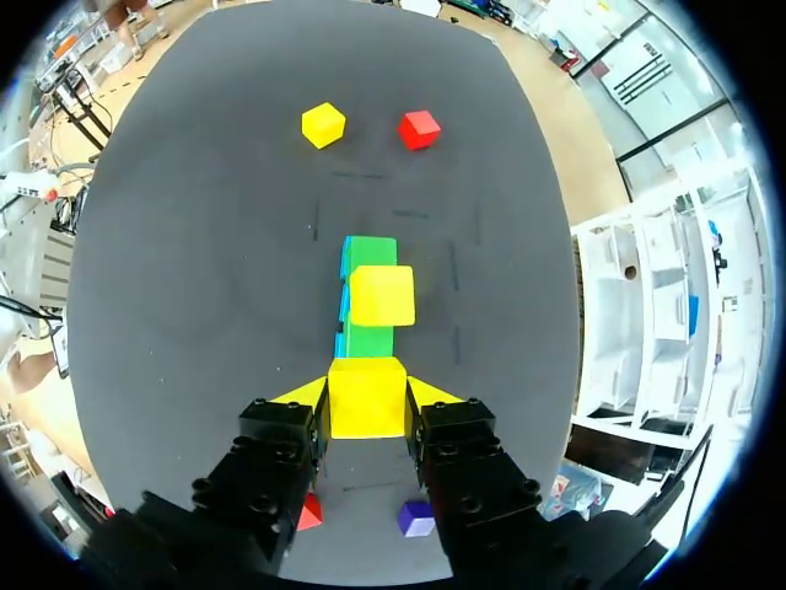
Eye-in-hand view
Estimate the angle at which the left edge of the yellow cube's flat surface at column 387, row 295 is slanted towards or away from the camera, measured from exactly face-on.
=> towards by 15 degrees
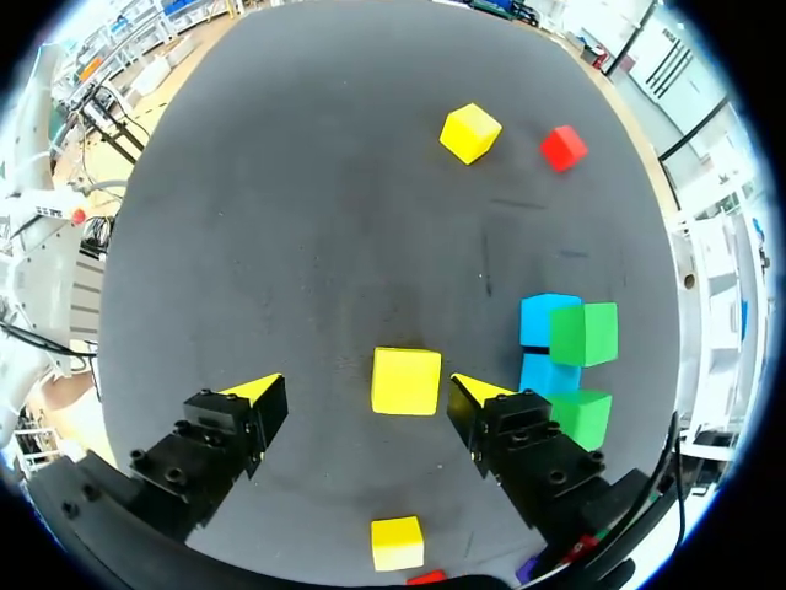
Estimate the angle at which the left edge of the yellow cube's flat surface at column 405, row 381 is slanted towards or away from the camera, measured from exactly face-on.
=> towards by 9 degrees
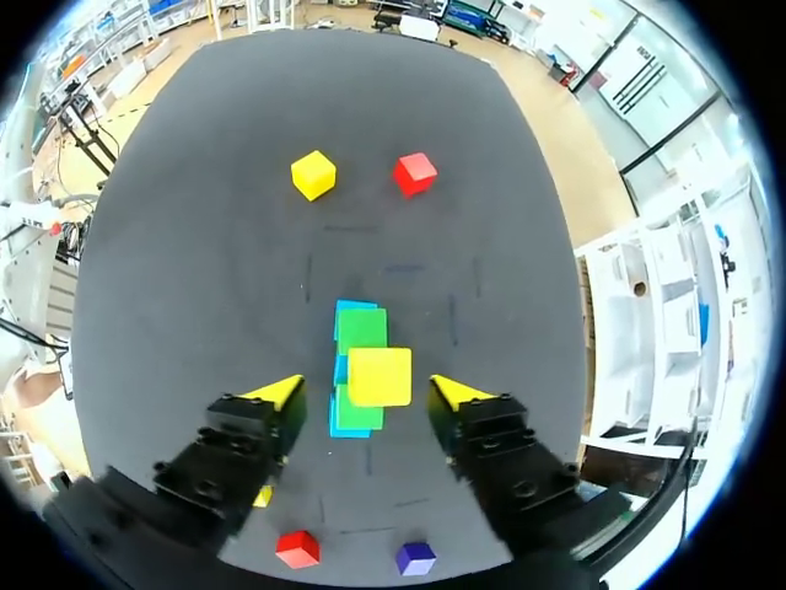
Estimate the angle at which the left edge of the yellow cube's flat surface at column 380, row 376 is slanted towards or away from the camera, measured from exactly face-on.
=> towards by 10 degrees
